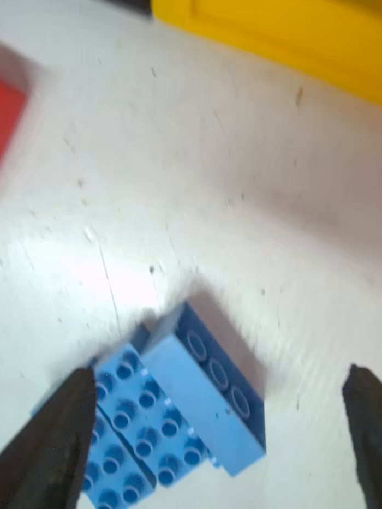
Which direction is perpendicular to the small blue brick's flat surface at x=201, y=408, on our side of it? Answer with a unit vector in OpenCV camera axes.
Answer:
x=-0.14, y=0.31, z=-0.94
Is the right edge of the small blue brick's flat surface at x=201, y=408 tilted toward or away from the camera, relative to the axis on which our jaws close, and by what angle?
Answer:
4 degrees toward the camera
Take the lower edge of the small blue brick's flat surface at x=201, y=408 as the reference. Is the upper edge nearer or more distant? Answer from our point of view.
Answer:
Nearer
